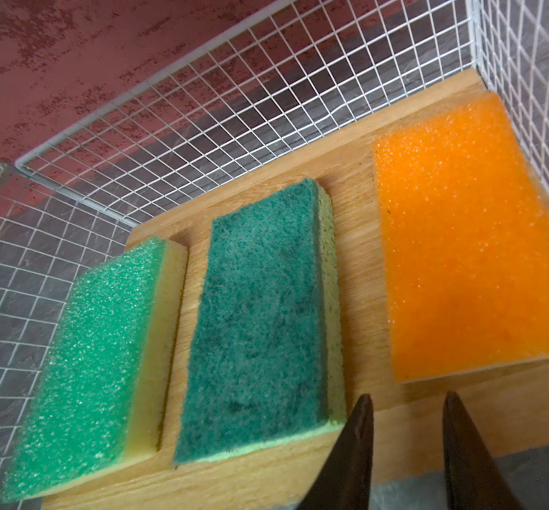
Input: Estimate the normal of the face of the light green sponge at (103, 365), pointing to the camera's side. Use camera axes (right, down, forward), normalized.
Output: x=-0.64, y=-0.40, z=-0.66
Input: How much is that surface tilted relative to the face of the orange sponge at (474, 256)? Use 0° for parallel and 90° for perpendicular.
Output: 1°
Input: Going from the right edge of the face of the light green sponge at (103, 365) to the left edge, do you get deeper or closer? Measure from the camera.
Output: Deeper
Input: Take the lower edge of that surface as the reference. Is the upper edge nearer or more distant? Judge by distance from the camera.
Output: More distant
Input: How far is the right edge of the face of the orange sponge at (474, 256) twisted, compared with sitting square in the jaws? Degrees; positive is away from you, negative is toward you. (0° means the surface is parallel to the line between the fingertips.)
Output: -19
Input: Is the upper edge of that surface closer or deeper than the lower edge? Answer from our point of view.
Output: Deeper
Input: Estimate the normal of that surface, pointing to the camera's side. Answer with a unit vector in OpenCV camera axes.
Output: x=-0.64, y=-0.39, z=-0.66
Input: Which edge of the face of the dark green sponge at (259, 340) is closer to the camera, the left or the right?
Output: The right edge
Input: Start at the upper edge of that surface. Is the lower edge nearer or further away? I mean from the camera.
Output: Nearer
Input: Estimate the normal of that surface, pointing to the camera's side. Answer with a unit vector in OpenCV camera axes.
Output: x=-0.65, y=-0.41, z=-0.64
